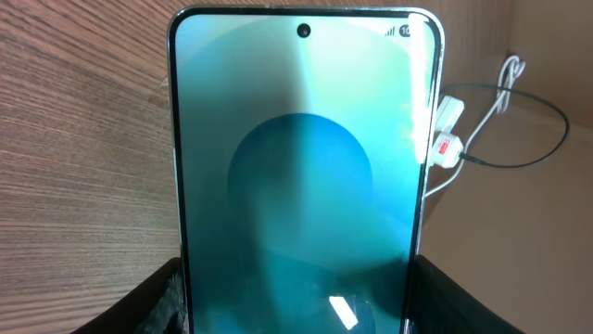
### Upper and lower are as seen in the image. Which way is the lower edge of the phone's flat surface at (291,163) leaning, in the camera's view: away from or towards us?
Away.

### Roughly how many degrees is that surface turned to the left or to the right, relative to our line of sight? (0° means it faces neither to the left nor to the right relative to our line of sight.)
Right by 1 degree.

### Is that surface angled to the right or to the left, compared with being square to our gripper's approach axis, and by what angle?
Right by 2 degrees.

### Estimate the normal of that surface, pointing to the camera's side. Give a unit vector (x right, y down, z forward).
[0.04, 0.21, -0.98]

